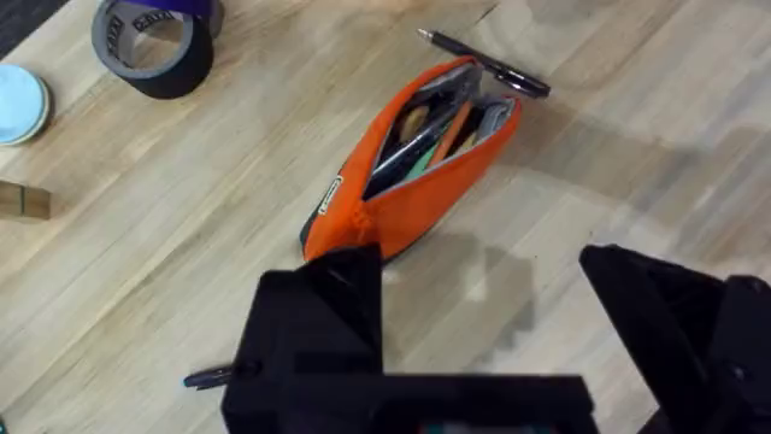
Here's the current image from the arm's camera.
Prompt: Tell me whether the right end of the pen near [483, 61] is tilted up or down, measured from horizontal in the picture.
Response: Down.

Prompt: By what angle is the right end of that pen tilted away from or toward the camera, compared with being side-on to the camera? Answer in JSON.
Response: {"direction": "toward", "degrees": 3}

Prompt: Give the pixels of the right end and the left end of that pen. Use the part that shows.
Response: [548, 95] and [419, 27]

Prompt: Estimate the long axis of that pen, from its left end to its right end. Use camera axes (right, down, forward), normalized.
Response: x=0.87, y=0.49, z=-0.08

